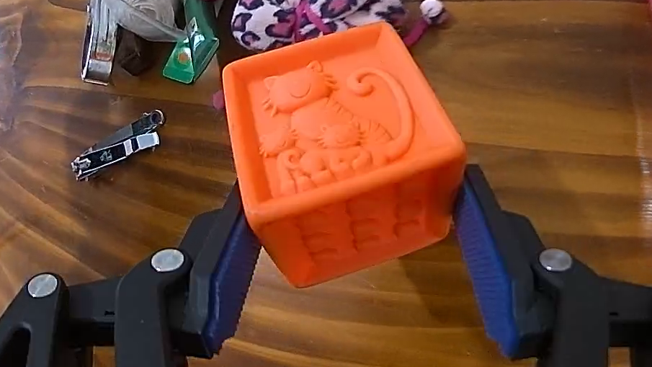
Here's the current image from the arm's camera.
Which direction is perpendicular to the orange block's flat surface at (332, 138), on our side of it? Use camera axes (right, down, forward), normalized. x=-0.17, y=-0.50, z=-0.85
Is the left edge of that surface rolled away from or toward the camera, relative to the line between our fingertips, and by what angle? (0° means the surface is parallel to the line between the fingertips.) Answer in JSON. {"direction": "away", "degrees": 7}
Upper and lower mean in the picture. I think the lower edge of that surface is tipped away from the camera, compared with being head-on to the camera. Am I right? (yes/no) no
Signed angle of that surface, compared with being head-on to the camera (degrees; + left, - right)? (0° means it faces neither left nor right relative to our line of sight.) 11
